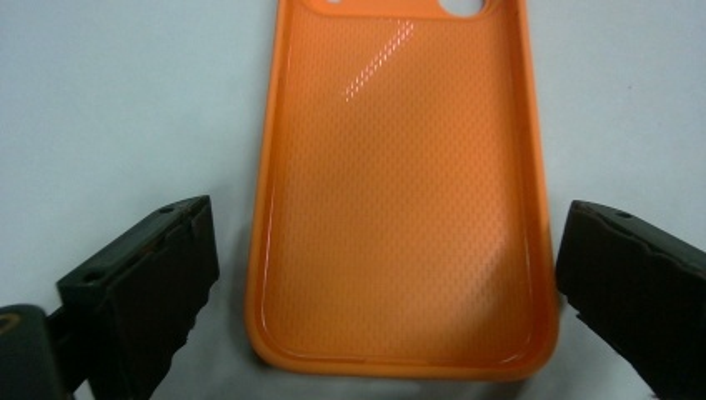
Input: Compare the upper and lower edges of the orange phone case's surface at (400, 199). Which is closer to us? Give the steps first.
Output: Normal (right, down, forward): (0.00, -0.28, -0.96)
Result: Lower.
